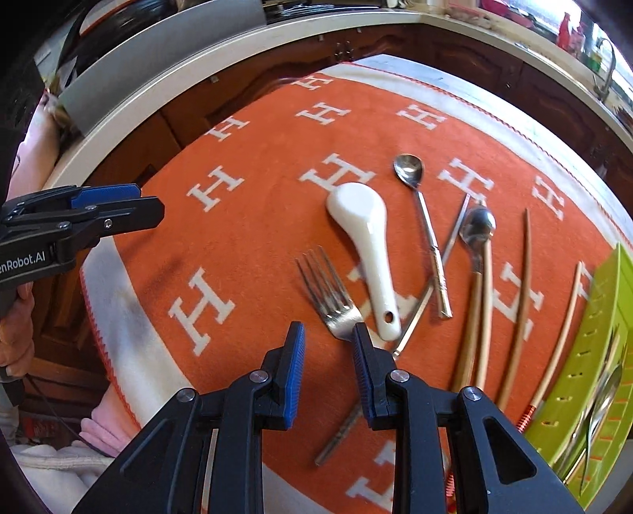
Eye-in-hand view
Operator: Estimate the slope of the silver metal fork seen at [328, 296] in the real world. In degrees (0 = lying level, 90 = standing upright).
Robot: 3°
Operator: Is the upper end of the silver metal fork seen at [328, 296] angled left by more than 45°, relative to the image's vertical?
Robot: no
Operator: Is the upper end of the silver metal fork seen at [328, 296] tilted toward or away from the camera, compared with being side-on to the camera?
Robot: away
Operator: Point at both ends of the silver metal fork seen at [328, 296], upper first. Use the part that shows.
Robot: [303, 253] and [353, 339]
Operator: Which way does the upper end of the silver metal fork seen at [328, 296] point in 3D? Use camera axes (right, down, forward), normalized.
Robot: [-0.45, -0.75, 0.49]
